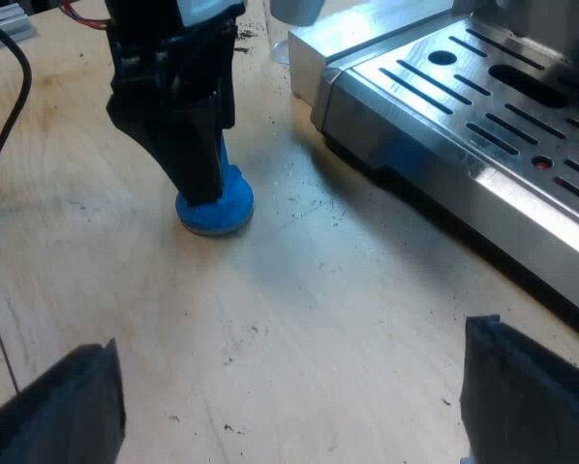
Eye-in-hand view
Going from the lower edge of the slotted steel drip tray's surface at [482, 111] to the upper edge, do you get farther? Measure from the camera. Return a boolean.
True
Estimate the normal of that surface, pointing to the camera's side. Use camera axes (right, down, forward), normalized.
[-0.07, -0.67, -0.73]
